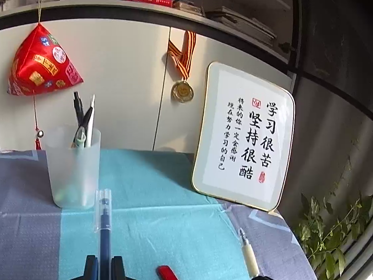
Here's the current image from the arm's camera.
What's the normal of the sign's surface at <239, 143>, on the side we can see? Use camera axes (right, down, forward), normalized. (0.17, -0.05, -0.98)
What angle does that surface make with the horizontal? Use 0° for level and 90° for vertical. 65 deg.
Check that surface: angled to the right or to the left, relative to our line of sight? Right.
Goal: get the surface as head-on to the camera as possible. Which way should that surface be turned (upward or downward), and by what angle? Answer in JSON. {"turn": "down", "degrees": 1}
